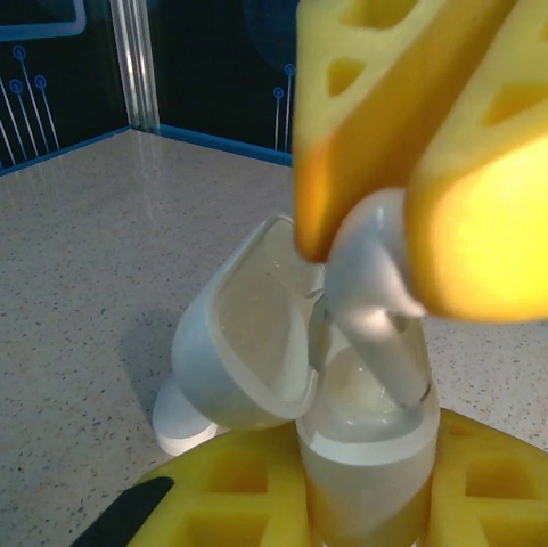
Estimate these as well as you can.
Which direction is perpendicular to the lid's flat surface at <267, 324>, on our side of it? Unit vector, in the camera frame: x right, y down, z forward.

x=0.71, y=-0.56, z=-0.42

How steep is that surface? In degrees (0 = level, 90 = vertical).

44°

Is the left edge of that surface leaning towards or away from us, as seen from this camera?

Towards

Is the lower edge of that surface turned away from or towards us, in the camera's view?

Towards

